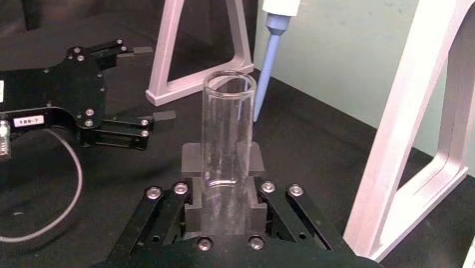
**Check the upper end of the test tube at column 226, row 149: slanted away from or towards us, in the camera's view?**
towards us

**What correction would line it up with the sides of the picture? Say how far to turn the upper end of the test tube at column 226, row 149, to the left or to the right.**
turn it to the left by 4°

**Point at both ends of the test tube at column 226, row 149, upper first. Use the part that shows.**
column 232, row 71 and column 220, row 236

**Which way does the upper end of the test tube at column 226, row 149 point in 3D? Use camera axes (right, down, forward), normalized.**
[0.08, -0.87, -0.48]

